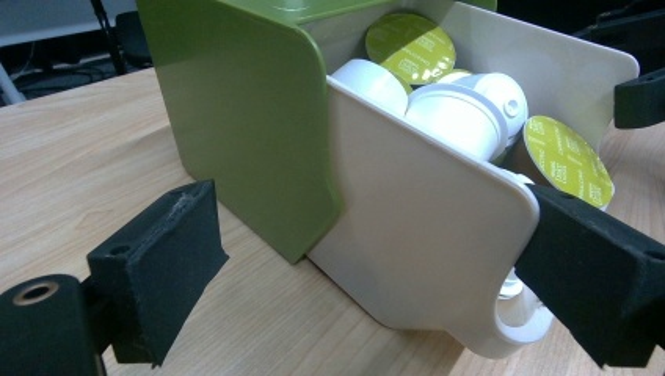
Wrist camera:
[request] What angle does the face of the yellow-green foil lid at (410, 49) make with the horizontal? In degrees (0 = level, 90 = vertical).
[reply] 24 degrees
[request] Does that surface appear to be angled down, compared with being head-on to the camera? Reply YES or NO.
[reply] NO
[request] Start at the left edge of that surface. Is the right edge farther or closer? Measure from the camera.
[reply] Farther
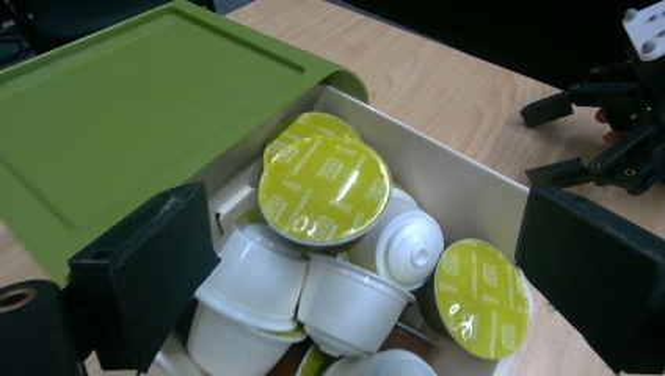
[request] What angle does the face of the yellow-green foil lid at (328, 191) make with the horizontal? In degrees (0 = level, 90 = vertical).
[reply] 4 degrees
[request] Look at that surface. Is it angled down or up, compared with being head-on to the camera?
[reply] Up
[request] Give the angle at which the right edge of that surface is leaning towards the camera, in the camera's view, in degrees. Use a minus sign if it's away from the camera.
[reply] 3
